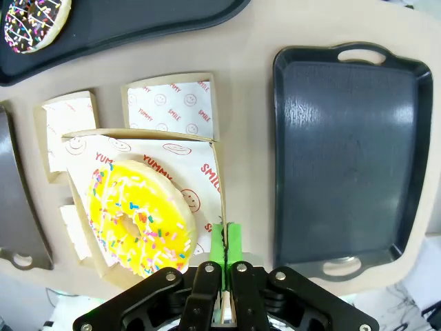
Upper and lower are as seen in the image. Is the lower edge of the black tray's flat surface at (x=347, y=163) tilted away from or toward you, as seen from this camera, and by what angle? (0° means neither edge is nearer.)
19 degrees away from me

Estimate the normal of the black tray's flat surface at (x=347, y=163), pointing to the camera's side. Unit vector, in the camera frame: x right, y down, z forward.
(-0.04, 0.31, -0.95)

